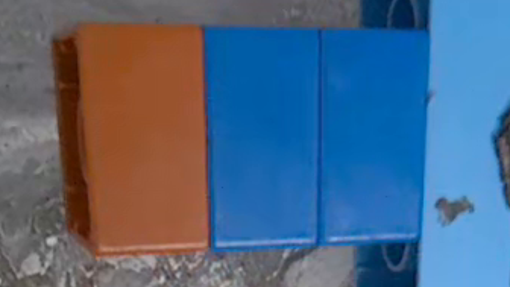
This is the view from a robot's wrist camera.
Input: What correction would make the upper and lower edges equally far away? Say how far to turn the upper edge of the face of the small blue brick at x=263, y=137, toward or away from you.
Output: turn it 5° toward me
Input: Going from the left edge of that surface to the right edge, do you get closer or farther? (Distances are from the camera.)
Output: farther
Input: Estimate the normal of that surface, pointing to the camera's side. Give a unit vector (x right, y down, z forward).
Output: [0.23, -0.08, -0.97]
